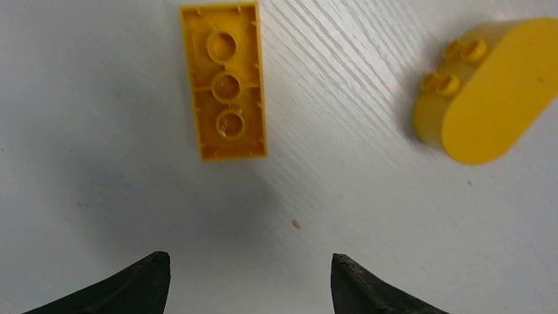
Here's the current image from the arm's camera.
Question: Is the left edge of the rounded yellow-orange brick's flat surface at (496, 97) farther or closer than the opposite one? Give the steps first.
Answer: Normal (right, down, forward): x=0.10, y=0.29, z=-0.95
Result: Closer.

